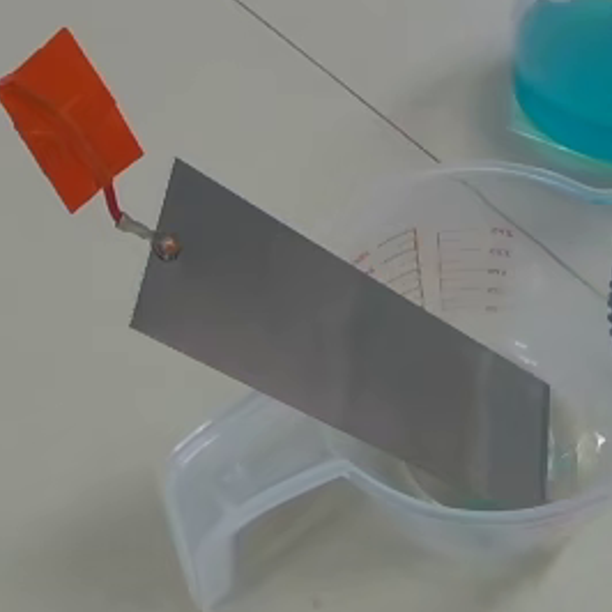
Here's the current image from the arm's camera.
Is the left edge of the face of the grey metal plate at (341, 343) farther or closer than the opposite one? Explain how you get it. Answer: Normal (right, down, forward): (0.70, -0.10, -0.70)
Result: closer
